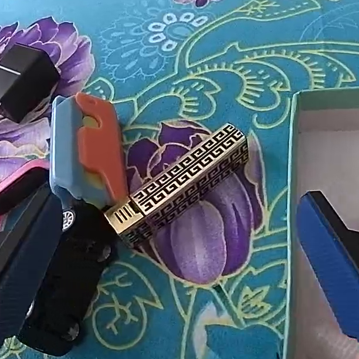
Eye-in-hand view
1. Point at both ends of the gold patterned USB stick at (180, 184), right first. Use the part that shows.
(243, 133) and (117, 233)
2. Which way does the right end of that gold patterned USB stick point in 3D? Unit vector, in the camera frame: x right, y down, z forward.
x=0.77, y=-0.61, z=0.20
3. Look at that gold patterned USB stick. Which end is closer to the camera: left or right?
Left
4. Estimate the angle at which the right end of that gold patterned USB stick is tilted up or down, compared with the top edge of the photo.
Up by 39°
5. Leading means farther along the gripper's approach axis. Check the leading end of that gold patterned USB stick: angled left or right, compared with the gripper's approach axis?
Right
